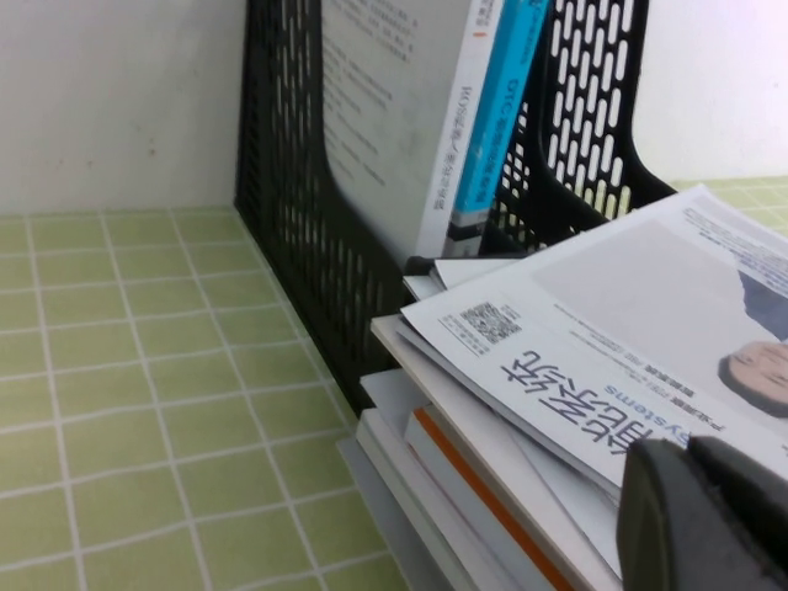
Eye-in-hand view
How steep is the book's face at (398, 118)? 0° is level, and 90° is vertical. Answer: 87 deg
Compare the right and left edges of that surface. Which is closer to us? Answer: the right edge
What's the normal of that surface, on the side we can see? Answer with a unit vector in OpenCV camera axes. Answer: [-0.84, 0.20, -0.50]
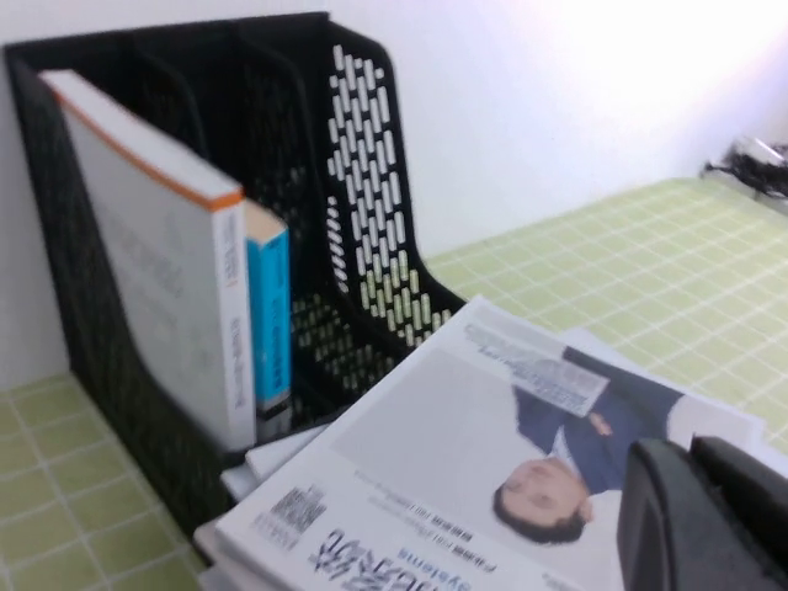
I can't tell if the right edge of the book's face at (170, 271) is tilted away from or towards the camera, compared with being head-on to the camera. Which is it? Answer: towards the camera
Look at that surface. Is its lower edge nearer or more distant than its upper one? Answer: more distant
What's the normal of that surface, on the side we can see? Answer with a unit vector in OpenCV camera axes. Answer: [-0.70, 0.39, -0.59]
